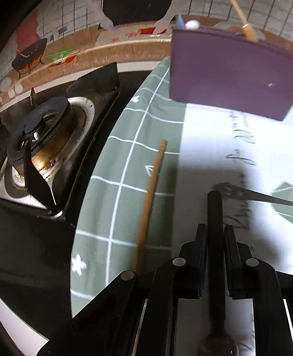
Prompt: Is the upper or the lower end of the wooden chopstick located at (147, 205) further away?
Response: upper

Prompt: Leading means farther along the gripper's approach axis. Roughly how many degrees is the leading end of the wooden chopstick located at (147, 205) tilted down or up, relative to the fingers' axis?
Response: 44 deg up

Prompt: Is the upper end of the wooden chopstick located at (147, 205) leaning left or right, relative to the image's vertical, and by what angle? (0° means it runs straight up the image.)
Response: 12 deg right

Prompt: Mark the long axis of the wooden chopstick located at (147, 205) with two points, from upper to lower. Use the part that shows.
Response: (164, 140) and (137, 272)

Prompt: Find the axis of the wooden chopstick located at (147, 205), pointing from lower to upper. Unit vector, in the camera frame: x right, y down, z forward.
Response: x=0.24, y=-0.83, z=0.50

